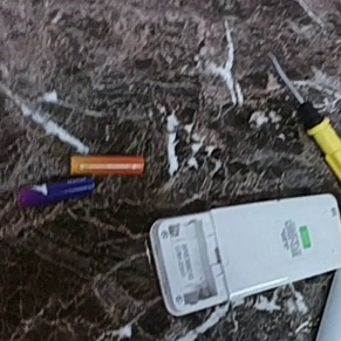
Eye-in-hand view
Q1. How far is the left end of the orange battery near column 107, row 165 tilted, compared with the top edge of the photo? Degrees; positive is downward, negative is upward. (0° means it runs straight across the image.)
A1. 0

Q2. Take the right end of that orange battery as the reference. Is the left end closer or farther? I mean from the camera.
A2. Closer.

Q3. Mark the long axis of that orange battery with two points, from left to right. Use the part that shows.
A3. column 70, row 166 and column 143, row 165

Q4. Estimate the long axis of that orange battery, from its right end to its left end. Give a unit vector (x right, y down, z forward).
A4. x=-0.94, y=-0.04, z=-0.33

